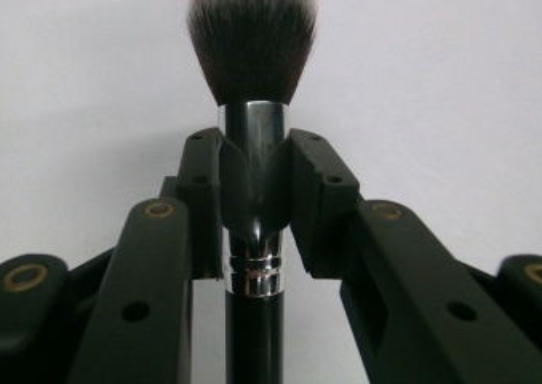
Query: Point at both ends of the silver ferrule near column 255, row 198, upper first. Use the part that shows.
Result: column 256, row 101 and column 255, row 296
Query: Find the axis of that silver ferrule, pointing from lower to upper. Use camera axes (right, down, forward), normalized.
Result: x=0.00, y=-1.00, z=0.06
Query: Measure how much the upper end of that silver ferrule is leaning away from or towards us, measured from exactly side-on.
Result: Away from us by 2 degrees
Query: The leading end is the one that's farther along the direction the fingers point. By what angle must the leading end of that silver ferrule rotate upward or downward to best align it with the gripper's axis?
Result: Turn it downward by 69 degrees
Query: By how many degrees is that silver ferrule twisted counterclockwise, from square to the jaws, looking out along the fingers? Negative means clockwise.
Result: -1
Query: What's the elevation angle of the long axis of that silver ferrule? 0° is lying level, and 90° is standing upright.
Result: 6 degrees
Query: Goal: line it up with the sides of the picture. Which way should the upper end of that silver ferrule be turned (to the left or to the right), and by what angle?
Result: 0 degrees
